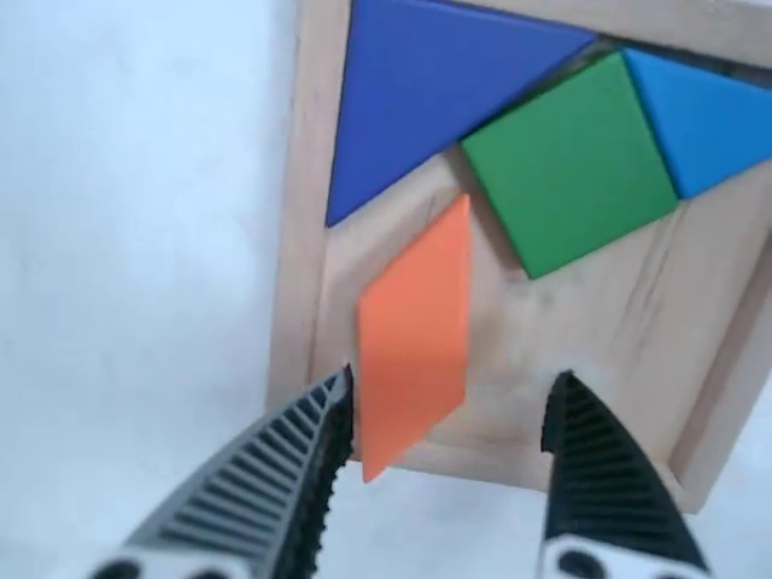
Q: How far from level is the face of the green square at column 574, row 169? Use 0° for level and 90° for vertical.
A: 2 degrees
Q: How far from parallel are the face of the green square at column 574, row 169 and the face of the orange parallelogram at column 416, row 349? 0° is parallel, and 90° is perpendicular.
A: 6 degrees
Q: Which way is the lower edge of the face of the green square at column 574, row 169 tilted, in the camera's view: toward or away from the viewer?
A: away
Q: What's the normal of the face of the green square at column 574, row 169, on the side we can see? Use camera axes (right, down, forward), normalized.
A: (-0.04, 0.41, -0.91)
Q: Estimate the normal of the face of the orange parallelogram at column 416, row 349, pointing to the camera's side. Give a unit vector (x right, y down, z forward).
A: (-0.04, 0.31, -0.95)
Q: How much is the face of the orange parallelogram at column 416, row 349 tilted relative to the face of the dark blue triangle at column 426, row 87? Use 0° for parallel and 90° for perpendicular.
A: 4 degrees
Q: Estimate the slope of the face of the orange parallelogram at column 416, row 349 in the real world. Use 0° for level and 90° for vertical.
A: 4 degrees
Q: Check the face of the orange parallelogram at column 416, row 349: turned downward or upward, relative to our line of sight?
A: down
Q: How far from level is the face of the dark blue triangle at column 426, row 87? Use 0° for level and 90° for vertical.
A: 2 degrees
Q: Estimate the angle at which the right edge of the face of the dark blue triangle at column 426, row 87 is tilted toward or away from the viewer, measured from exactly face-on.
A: 0 degrees
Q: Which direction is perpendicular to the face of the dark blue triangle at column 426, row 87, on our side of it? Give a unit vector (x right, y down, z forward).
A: (-0.06, 0.38, -0.92)
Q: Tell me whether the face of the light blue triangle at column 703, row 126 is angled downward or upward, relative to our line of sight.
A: down
